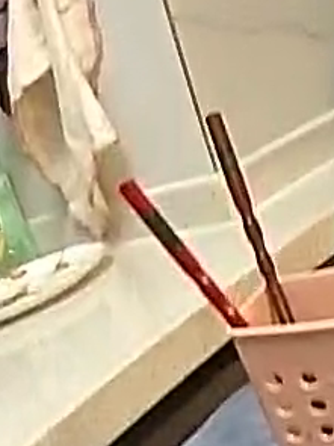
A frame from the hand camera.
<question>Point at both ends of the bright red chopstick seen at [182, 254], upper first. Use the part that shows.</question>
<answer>[122, 180] and [244, 328]</answer>
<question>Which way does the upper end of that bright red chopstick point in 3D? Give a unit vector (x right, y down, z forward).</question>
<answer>x=-0.64, y=-0.77, z=-0.06</answer>
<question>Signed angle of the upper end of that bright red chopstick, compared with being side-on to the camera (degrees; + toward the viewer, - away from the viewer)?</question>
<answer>6</answer>
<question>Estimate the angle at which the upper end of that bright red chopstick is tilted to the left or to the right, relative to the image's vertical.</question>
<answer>to the left by 39°</answer>
